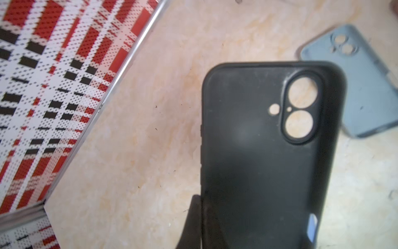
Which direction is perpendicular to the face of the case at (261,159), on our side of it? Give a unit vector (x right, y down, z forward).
(-0.04, 0.23, -0.97)
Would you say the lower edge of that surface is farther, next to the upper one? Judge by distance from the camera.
Yes.
